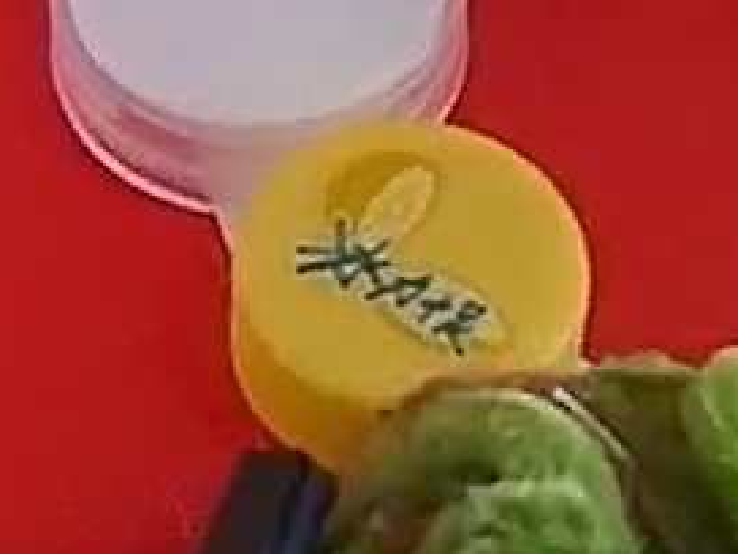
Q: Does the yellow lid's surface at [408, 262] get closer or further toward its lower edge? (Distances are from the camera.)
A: Closer.
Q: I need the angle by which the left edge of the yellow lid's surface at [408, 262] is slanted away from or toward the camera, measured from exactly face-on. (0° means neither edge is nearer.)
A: 4 degrees toward.
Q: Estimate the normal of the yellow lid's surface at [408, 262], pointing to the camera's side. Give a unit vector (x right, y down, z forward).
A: x=0.05, y=-0.52, z=-0.85
